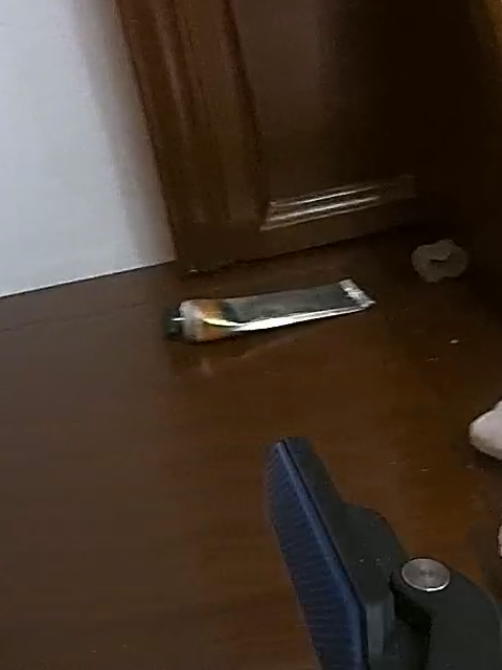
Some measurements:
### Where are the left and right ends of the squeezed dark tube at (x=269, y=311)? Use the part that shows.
(x=166, y=329) and (x=372, y=293)

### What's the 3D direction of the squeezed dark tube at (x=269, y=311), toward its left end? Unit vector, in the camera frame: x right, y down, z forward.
x=-0.94, y=0.16, z=-0.31

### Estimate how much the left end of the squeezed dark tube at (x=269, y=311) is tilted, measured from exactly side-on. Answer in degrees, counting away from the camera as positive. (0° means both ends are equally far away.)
-21

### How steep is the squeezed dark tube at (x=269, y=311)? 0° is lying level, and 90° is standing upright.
7 degrees.

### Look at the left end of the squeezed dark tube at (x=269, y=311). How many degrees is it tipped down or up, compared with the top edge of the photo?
10 degrees down.

